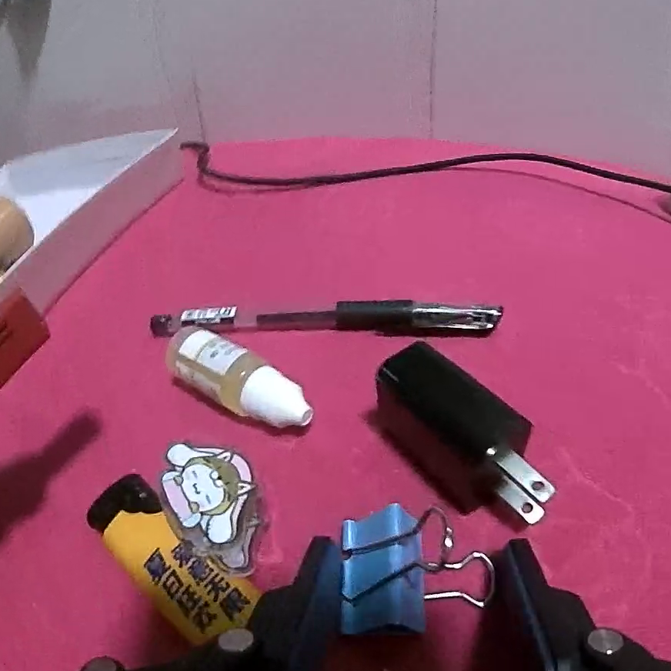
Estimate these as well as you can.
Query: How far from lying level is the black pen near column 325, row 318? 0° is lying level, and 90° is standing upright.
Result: 0°
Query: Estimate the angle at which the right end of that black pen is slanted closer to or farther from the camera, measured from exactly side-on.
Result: closer by 14°
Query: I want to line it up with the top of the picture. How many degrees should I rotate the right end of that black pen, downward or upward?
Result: turn it down by 1°
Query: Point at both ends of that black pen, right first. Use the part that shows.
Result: column 502, row 322 and column 149, row 325
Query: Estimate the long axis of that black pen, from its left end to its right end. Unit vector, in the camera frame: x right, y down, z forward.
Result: x=0.98, y=0.01, z=-0.20
